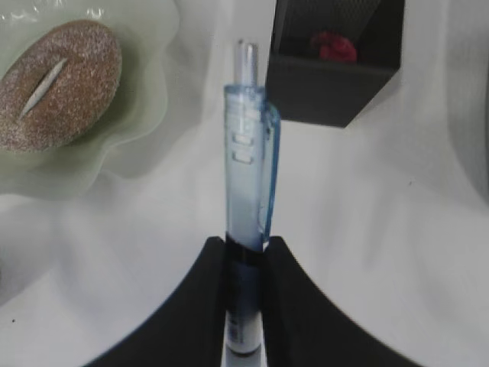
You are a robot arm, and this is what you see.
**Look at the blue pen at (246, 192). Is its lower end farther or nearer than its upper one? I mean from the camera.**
farther

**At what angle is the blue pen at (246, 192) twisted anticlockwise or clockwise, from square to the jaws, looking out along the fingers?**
0 degrees

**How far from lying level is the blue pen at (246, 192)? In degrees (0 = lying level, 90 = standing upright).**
22 degrees

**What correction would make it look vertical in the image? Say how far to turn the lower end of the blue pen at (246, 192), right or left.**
0 degrees

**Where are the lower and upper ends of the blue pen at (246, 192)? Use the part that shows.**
(245, 354) and (248, 40)

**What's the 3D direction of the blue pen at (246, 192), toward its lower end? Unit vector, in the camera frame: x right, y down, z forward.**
(-0.01, 0.96, 0.27)

